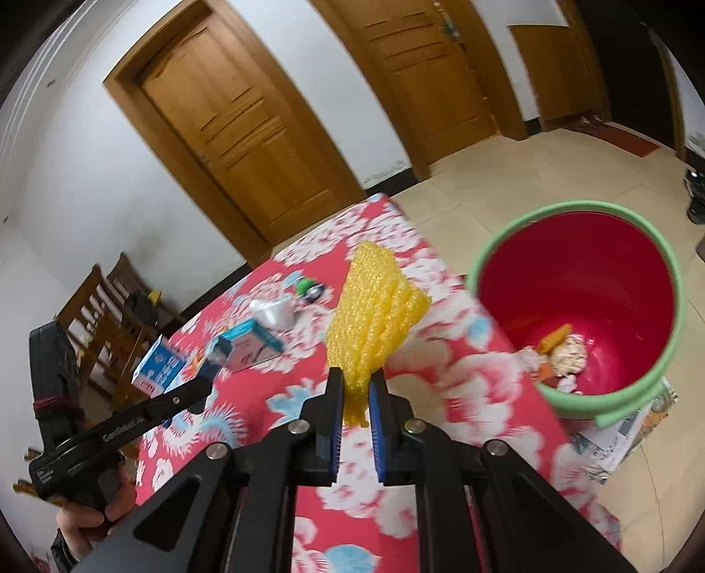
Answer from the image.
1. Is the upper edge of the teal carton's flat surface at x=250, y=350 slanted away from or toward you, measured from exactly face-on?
Toward
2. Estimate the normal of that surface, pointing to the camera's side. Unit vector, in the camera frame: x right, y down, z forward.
[0.03, 0.64, -0.77]
